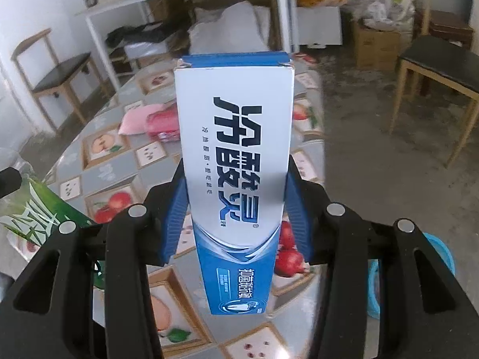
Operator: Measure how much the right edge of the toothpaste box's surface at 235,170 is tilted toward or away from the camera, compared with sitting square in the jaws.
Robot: Toward by 1 degree
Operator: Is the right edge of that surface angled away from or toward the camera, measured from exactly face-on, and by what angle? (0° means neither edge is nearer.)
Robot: Toward by 1 degree
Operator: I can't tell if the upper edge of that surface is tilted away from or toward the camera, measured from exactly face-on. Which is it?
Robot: Toward
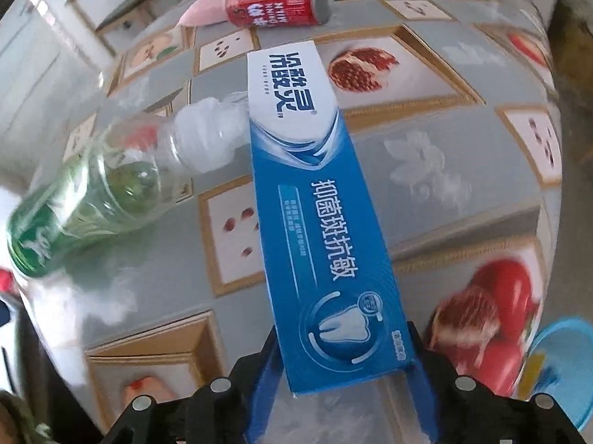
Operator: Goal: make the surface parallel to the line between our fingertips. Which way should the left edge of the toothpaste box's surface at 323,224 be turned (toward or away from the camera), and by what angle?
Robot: Turn it away from the camera by 2 degrees
